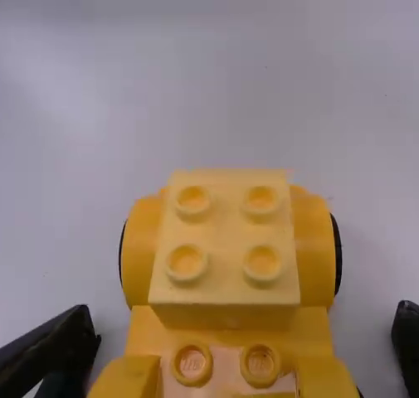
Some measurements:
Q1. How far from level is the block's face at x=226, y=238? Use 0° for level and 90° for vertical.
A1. 1 degree

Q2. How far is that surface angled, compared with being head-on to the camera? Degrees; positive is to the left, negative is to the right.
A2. 5

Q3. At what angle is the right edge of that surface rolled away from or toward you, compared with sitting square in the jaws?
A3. 1 degree toward

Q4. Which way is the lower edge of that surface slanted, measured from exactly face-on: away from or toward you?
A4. toward

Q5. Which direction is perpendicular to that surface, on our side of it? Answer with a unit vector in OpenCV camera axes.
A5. (-0.11, -0.57, -0.81)

